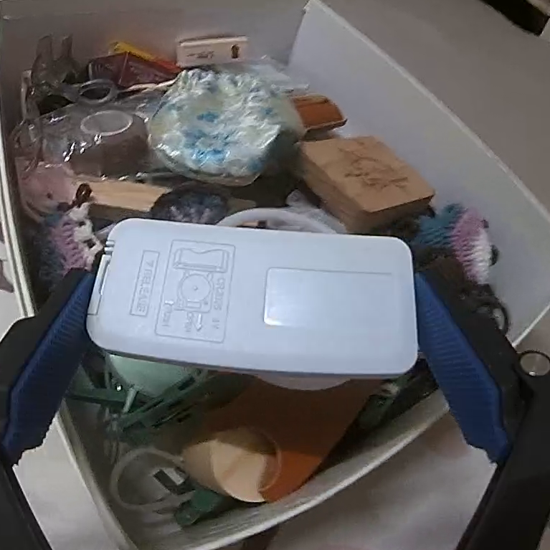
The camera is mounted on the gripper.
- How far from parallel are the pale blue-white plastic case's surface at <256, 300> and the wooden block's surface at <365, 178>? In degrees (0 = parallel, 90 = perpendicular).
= 27°.
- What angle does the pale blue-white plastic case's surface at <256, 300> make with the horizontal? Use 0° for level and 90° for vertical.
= 18°.
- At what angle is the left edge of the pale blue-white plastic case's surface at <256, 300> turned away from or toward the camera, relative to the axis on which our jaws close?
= 1° away.
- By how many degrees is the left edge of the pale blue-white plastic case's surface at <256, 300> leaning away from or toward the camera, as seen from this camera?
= 1° toward.
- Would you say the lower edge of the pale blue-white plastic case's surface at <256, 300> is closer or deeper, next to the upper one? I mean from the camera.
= Closer.
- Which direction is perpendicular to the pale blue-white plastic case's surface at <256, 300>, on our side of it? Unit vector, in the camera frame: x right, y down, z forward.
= [0.05, -0.33, -0.94]
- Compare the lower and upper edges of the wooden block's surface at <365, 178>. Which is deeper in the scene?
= Upper.
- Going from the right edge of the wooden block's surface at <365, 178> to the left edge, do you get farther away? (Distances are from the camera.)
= No.
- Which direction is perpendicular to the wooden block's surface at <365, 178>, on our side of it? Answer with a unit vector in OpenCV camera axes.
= [0.32, -0.62, -0.72]
